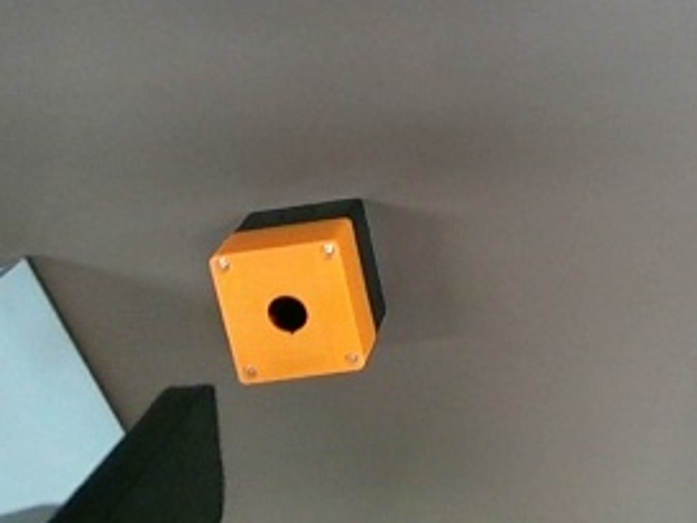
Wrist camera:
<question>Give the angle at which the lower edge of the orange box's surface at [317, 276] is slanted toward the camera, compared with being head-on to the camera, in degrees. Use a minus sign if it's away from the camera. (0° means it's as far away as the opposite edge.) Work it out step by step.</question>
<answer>Normal (right, down, forward): [-0.22, 0.42, -0.88]
Result: -26</answer>
